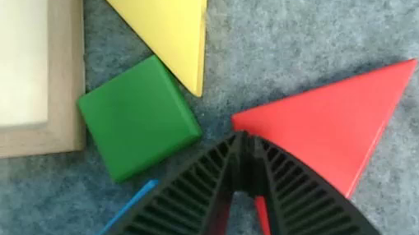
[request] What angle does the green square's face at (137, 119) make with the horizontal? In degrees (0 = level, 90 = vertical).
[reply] 3 degrees
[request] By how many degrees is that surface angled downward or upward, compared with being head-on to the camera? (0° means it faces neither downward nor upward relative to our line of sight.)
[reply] 5 degrees up
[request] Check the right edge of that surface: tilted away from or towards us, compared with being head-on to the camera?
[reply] towards
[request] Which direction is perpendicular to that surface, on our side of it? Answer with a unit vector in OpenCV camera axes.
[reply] x=-0.26, y=-0.08, z=-0.96
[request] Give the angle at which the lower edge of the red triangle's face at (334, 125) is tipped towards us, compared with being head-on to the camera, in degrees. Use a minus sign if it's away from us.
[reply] 2
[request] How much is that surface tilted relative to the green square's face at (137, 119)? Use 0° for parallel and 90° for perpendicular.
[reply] 1 degree
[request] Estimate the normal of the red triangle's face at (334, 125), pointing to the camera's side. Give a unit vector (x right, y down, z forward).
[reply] x=-0.28, y=-0.06, z=-0.96
